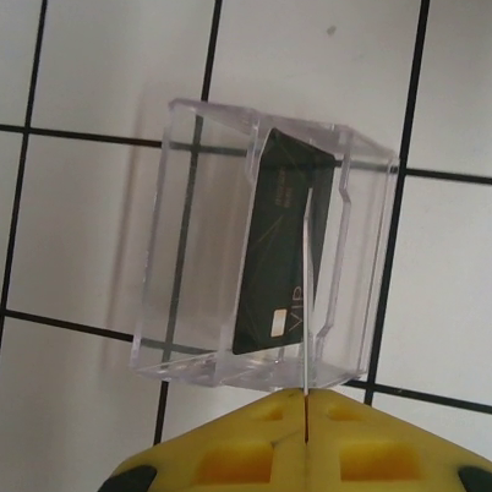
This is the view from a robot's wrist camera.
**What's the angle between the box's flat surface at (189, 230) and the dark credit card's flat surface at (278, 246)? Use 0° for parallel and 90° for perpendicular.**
68 degrees

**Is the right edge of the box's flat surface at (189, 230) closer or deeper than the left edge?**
closer

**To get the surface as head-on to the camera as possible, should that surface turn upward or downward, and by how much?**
turn it down by 2 degrees

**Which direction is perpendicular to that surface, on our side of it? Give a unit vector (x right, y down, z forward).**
x=-0.30, y=-0.01, z=-0.95

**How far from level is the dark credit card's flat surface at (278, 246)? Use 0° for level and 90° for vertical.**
68 degrees

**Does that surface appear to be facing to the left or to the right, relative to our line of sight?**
right

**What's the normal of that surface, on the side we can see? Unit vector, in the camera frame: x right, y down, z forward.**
x=0.76, y=0.13, z=-0.64

